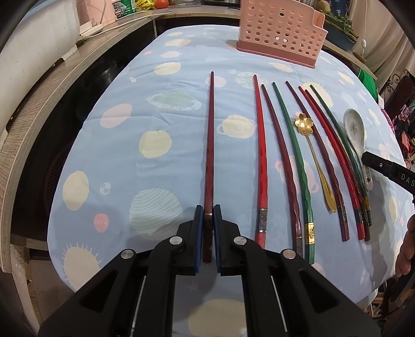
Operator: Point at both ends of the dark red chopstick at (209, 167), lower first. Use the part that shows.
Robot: (206, 263) and (212, 71)
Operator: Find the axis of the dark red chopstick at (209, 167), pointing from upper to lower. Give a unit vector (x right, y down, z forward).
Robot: (-0.03, 0.89, -0.46)
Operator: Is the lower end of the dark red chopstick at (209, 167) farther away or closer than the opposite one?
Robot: closer
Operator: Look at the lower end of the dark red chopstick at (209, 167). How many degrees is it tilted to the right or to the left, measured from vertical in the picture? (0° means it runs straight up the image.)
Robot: 2 degrees to the left
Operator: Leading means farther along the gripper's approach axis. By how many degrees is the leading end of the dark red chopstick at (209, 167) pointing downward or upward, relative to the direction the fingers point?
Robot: 47 degrees upward
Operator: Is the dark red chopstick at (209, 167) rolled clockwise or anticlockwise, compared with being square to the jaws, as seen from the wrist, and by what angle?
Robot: 2 degrees clockwise
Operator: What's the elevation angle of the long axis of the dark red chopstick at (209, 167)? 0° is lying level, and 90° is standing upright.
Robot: 2 degrees
